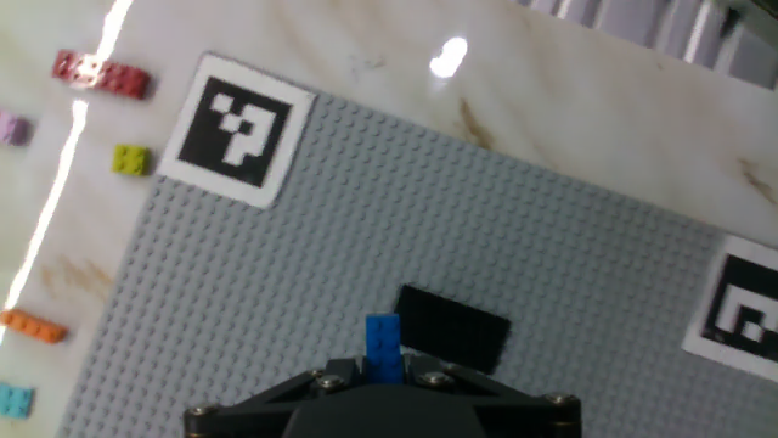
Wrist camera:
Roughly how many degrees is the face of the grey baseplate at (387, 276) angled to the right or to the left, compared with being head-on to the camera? Right by 2°
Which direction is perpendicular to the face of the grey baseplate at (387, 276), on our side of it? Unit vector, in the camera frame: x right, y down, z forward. (0.03, -0.05, -1.00)
